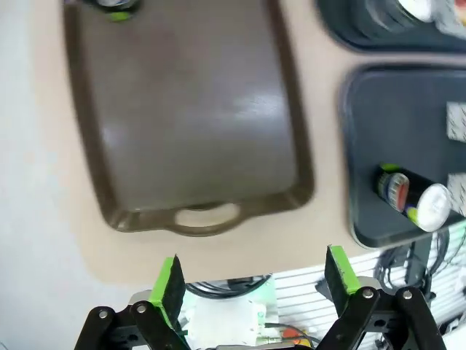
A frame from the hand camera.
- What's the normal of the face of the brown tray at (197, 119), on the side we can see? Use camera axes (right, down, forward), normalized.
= x=-0.02, y=0.27, z=-0.96
